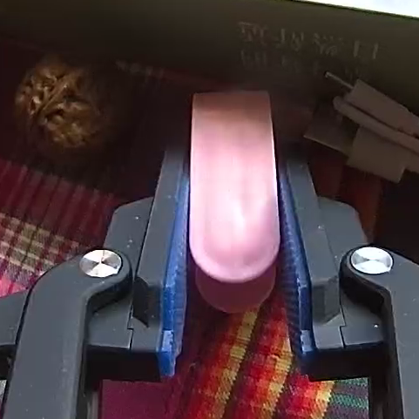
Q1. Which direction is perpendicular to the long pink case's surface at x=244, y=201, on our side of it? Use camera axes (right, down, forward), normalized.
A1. x=-0.05, y=-0.41, z=-0.91

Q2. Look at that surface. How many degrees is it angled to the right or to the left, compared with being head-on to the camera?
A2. 0 deg

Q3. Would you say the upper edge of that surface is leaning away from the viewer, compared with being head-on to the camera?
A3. Yes

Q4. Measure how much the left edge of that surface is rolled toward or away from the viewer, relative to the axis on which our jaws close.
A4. Away from the viewer by 2 deg

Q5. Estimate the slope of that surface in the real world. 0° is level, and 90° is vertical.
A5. 6 deg

